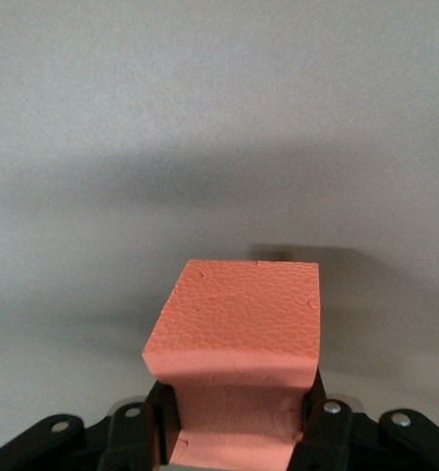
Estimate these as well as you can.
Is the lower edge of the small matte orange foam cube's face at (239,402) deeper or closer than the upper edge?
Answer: deeper
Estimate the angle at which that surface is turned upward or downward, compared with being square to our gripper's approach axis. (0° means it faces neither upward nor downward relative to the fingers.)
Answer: 20° down
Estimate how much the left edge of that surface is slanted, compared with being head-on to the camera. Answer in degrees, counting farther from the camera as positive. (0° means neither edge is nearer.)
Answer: 10
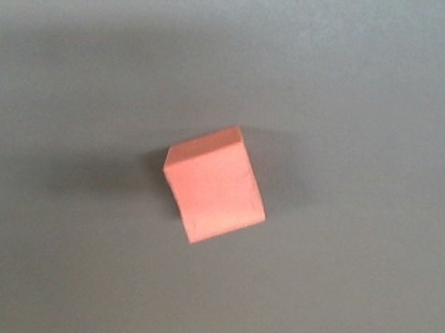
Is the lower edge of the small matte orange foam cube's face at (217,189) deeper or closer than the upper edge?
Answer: deeper
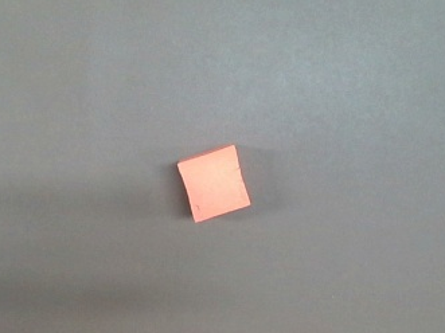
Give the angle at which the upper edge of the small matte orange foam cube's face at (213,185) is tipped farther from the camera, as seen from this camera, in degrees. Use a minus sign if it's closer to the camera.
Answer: 6
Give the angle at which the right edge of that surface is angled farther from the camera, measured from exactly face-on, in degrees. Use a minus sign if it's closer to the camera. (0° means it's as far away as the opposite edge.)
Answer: 1
